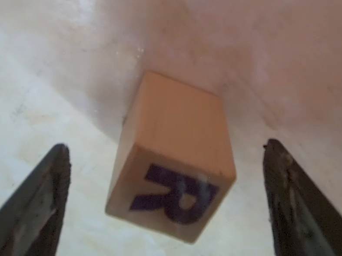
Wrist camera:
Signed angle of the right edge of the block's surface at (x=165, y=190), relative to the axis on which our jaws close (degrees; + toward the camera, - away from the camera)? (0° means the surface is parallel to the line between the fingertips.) 2
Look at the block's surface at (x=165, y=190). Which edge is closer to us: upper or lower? the upper edge
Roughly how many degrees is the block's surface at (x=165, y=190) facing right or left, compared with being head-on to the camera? 2° left
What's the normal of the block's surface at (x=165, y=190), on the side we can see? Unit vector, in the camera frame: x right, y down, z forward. x=0.00, y=0.68, z=-0.73
